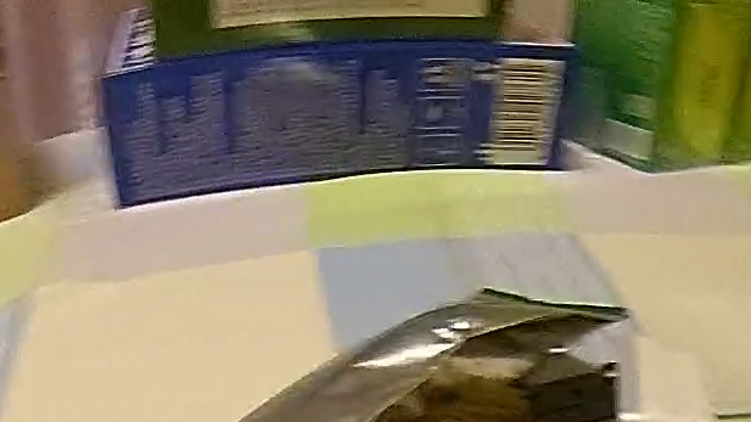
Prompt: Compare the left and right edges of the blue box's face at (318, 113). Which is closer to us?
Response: The left edge

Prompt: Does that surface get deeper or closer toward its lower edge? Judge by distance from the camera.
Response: Deeper

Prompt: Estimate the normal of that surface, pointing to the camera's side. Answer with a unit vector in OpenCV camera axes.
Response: x=0.20, y=0.37, z=-0.91

